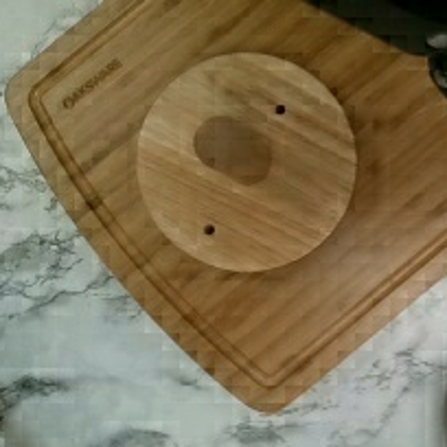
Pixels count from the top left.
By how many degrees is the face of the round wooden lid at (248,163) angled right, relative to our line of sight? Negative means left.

-13

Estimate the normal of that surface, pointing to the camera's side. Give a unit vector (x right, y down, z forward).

[-0.26, -0.06, -0.96]

